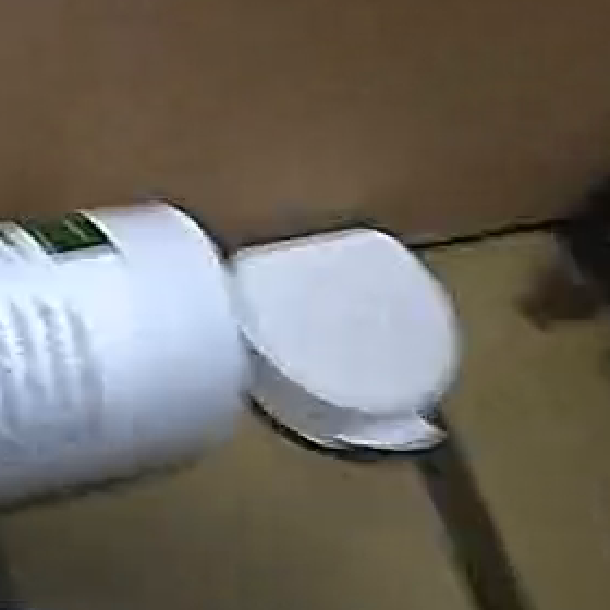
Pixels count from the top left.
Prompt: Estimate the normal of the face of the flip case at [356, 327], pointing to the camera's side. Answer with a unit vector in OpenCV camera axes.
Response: (0.28, -0.58, -0.76)

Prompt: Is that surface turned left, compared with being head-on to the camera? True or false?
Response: false

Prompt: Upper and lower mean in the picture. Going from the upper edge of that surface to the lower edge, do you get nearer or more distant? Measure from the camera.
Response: nearer

